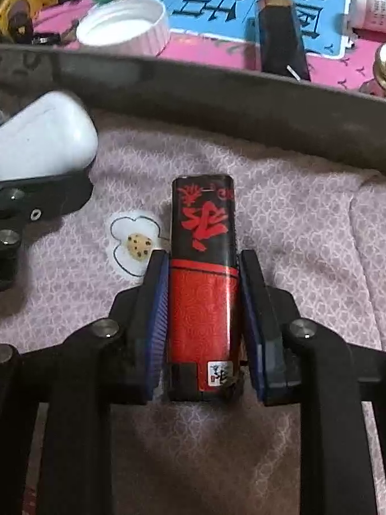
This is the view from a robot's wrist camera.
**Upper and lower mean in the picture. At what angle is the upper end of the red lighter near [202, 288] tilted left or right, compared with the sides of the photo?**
1° left

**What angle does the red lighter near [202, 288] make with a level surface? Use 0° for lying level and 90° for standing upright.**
1°

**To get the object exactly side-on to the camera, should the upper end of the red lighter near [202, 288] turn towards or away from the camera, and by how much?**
turn it 14° towards the camera

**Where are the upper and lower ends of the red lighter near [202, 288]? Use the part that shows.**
[200, 175] and [205, 401]

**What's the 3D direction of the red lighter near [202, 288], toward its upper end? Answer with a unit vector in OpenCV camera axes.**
(-0.01, -0.95, 0.31)

